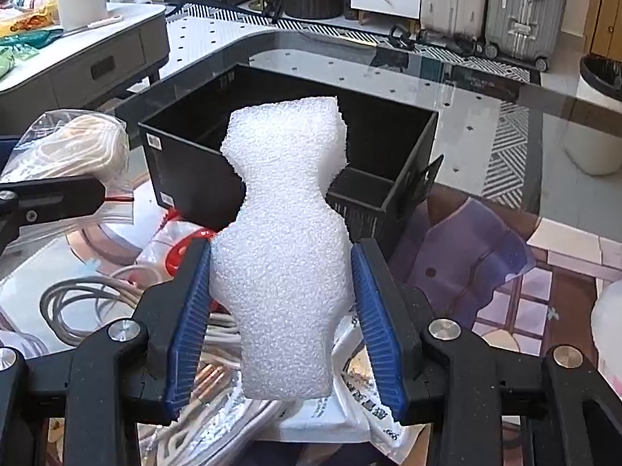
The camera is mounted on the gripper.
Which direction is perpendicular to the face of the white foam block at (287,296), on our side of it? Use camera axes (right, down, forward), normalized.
(-0.13, -0.29, -0.95)

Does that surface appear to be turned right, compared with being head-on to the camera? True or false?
false

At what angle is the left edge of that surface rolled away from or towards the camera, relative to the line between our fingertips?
away by 11 degrees

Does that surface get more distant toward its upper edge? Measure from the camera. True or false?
true

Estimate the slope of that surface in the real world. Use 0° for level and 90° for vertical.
29 degrees

